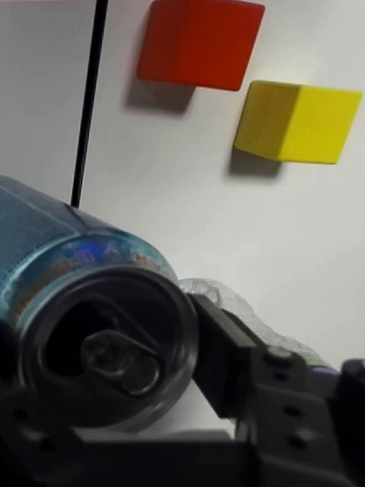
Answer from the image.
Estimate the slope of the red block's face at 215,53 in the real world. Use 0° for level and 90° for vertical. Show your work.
Normal (right, down, forward): (0.46, 0.44, -0.77)
Up: (0.50, 0.37, -0.79)
Result: 5°
